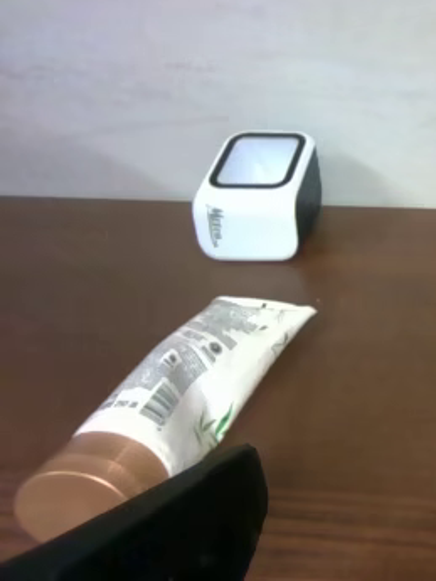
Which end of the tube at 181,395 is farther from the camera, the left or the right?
Right.
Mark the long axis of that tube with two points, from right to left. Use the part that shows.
291,288 and 34,537
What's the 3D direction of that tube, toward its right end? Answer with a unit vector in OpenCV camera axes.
x=0.42, y=-0.35, z=0.84
